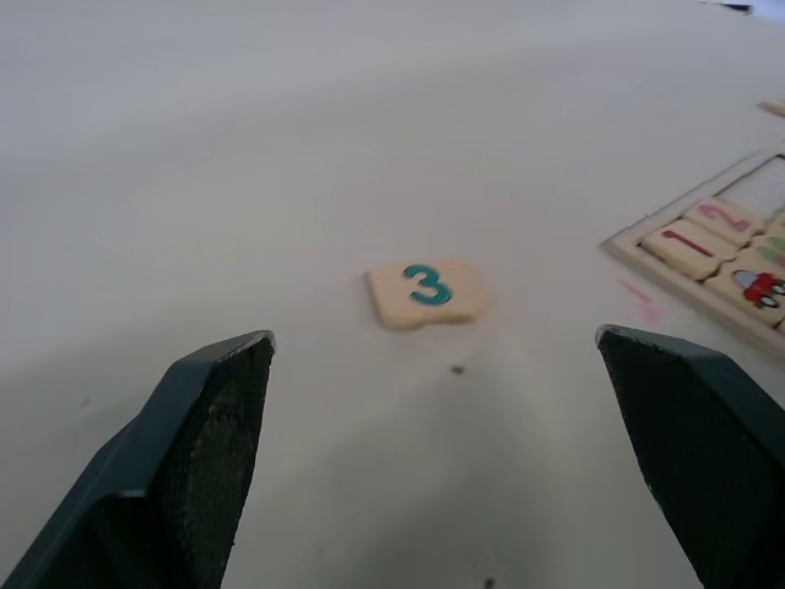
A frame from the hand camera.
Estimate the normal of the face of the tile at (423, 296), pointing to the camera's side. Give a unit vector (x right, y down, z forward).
x=0.11, y=-0.73, z=-0.67

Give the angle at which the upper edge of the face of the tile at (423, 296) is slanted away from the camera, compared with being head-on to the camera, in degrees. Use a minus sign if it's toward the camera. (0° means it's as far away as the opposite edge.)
48

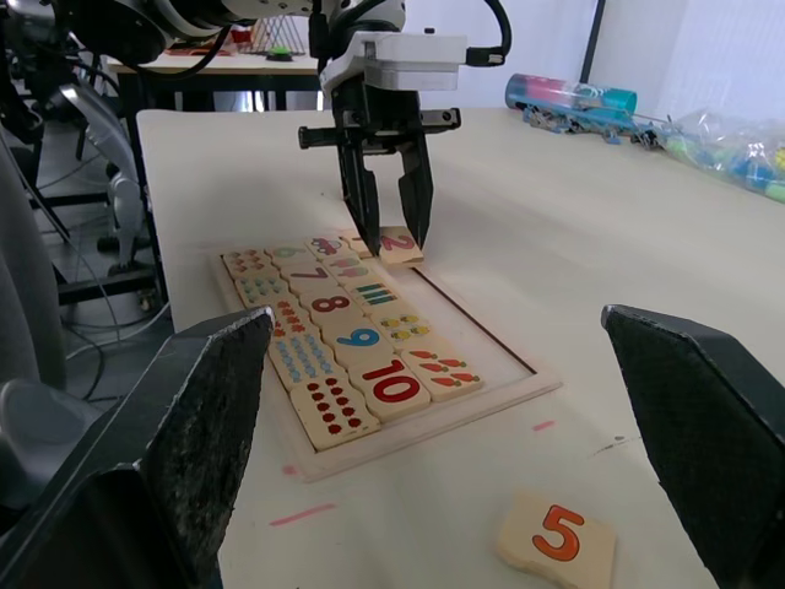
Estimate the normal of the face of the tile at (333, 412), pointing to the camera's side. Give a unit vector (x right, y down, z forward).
x=0.05, y=-0.83, z=-0.55

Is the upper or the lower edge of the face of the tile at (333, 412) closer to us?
lower

